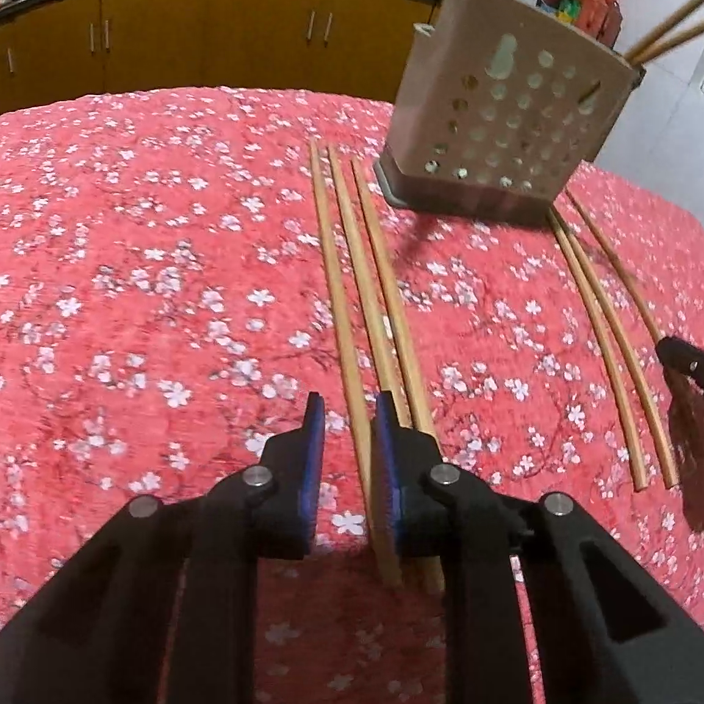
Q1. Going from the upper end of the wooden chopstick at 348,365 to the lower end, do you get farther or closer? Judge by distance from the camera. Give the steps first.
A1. Ends: lower 387,588; upper 311,140
Axis, upper to lower (right, down, forward): [0.15, 0.86, -0.48]
Result: closer

